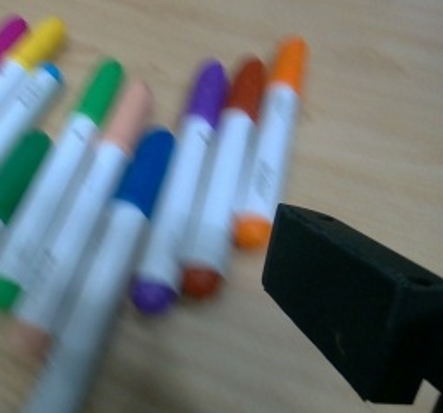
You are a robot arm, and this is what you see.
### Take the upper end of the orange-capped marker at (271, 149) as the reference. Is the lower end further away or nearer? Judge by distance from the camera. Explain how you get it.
Ends: lower (249, 249); upper (296, 37)
Axis, upper to lower (right, down, forward): (-0.21, 0.77, -0.60)
Result: Nearer

